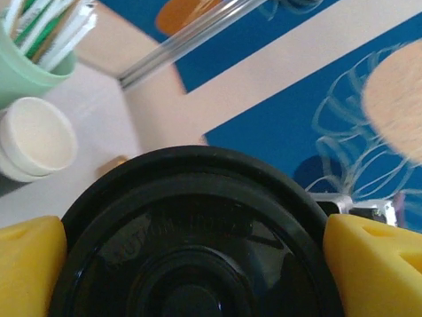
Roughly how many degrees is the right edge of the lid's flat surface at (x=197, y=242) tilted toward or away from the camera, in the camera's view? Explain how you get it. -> Normal (right, down, forward): (0.04, -0.10, -0.99)
Result: 0°.
